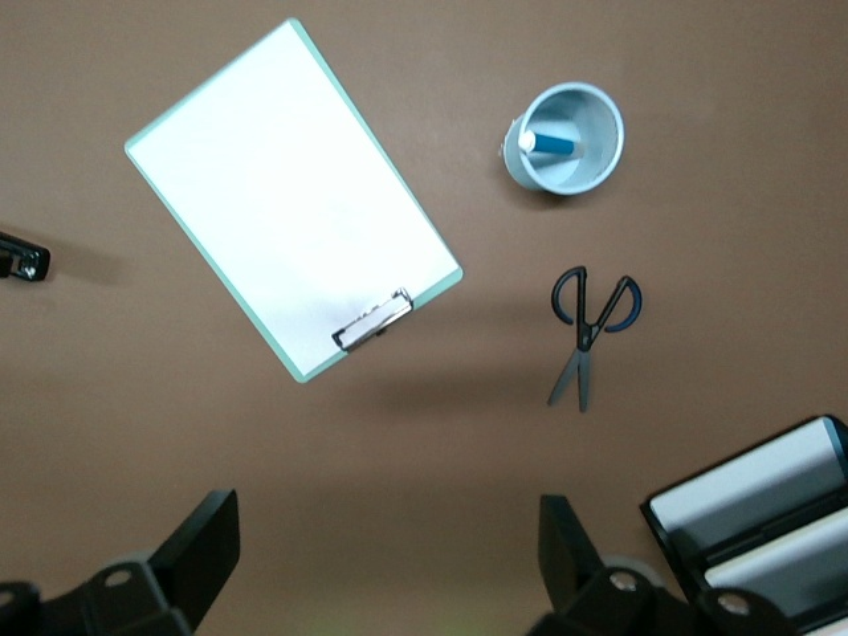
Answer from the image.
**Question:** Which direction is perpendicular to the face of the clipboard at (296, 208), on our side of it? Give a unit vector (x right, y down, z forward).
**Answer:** (-0.01, 0.19, -0.98)

